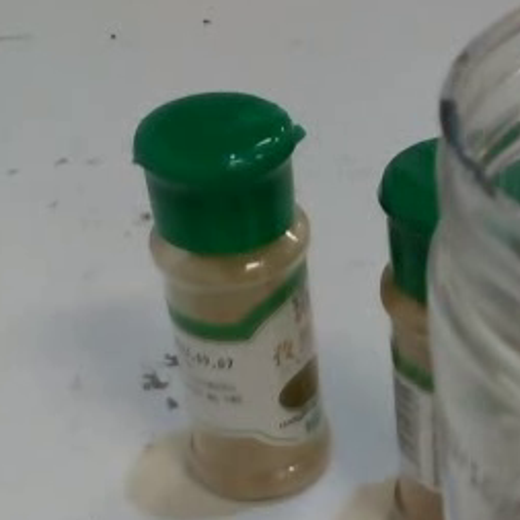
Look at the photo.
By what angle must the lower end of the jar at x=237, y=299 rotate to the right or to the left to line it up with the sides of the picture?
Turn it to the left by 7 degrees
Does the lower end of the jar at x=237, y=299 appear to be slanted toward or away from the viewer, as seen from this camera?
Away from the viewer
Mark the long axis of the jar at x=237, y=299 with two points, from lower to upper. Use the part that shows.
x=262, y=499 and x=210, y=93
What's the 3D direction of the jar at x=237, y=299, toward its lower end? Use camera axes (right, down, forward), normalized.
x=0.09, y=0.85, z=0.53
